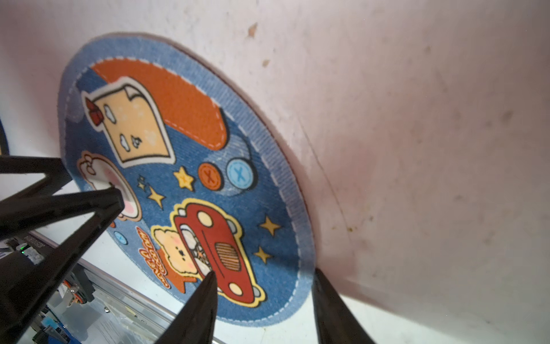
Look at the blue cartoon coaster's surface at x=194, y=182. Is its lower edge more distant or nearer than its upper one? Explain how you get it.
Normal (right, down, forward): [-0.35, 0.43, -0.83]
Result: More distant.

